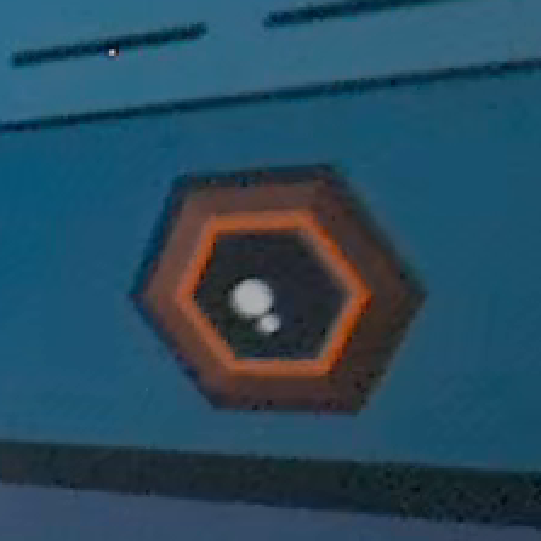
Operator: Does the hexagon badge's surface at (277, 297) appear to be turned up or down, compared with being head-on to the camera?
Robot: down
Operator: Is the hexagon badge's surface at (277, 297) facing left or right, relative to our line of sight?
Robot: left
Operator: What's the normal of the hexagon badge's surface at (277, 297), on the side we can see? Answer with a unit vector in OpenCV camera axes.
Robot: (-0.59, 0.50, -0.63)
